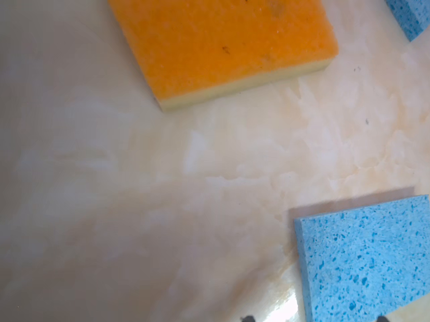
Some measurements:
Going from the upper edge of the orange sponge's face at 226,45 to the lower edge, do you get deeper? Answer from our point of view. no
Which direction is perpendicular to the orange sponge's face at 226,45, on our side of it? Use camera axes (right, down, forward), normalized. [0.04, -0.20, -0.98]
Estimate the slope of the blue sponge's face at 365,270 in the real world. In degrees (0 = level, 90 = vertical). 0°
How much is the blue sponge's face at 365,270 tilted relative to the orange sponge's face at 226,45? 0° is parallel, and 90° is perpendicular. 1°
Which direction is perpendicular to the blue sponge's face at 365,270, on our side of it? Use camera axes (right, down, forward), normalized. [0.04, -0.22, -0.97]
